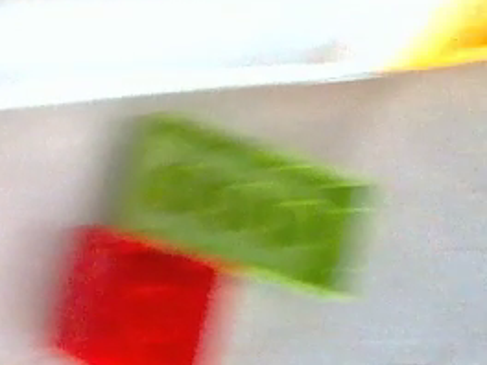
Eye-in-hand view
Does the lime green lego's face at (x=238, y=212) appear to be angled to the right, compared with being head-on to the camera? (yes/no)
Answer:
yes
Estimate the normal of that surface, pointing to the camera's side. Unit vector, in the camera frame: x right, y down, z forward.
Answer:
(0.62, -0.01, -0.78)
